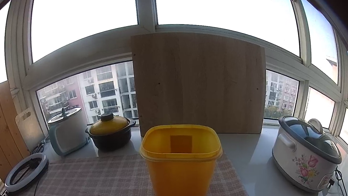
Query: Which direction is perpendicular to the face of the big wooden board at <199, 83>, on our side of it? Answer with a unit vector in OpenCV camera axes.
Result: x=0.08, y=0.11, z=-0.99
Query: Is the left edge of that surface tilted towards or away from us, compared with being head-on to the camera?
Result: towards us
